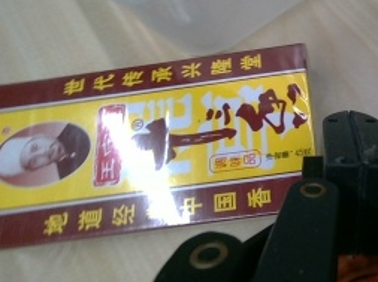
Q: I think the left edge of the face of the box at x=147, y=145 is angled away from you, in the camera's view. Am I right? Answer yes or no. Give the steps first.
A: Normal (right, down, forward): x=-0.42, y=-0.19, z=-0.89
Result: Yes
